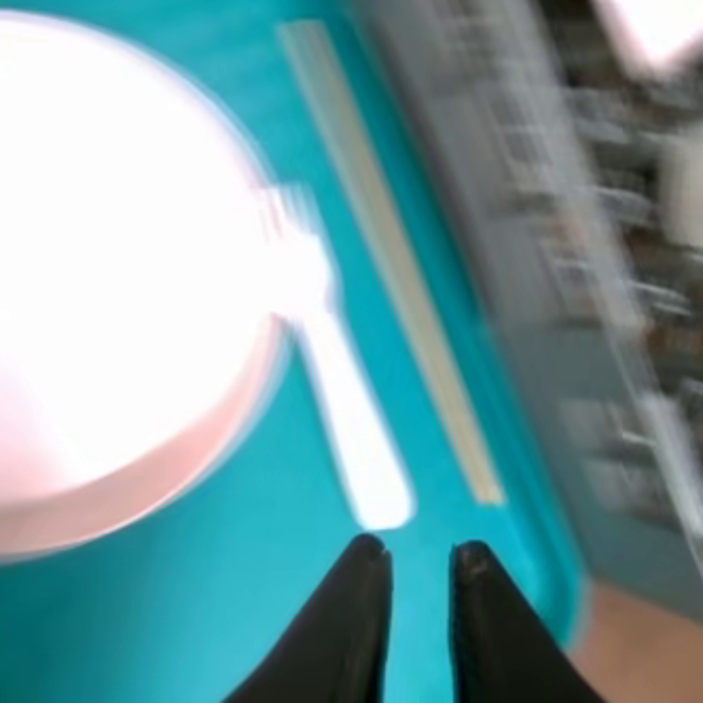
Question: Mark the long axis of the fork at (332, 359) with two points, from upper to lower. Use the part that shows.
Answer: (277, 189) and (388, 530)

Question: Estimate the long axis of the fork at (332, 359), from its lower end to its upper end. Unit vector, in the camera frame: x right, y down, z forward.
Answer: (-0.30, -0.94, -0.16)

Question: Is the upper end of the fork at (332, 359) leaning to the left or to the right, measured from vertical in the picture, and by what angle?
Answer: left by 18°

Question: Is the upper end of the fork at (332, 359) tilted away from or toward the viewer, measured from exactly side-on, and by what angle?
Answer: toward by 10°

